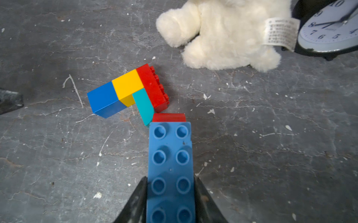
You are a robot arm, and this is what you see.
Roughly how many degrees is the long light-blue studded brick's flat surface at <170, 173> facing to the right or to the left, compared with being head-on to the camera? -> 0 degrees
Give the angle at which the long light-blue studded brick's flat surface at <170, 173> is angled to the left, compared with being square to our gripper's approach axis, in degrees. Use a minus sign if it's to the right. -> -1
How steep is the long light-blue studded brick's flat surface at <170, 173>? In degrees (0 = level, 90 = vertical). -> 3 degrees
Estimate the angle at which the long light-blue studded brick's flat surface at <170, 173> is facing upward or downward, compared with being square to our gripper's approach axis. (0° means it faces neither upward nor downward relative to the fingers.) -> upward by 42 degrees
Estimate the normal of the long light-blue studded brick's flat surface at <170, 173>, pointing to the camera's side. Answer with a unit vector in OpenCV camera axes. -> [0.06, -0.26, -0.96]
